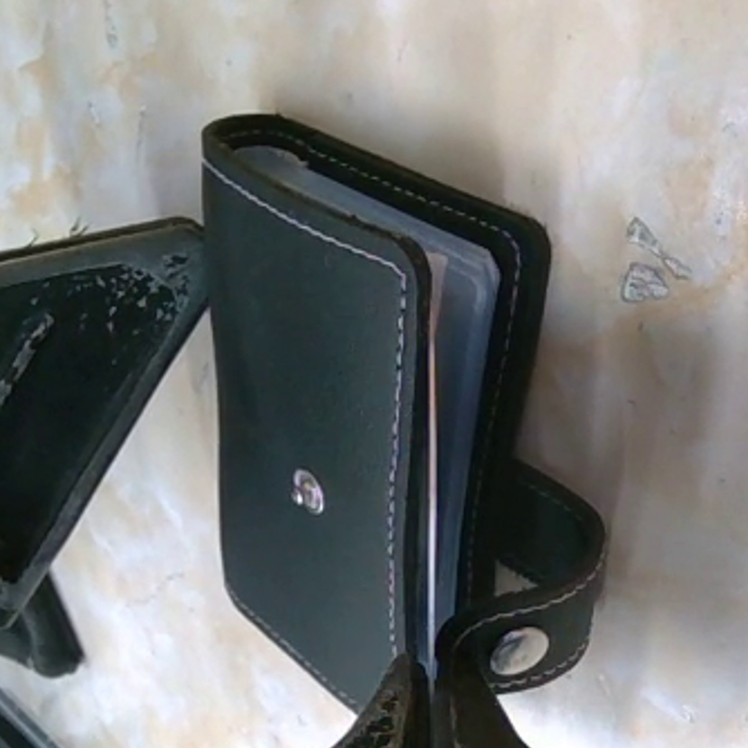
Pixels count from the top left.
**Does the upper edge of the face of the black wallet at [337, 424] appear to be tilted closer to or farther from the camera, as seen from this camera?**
closer

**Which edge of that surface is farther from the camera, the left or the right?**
left

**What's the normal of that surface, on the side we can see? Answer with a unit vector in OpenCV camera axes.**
(-0.78, 0.21, -0.59)

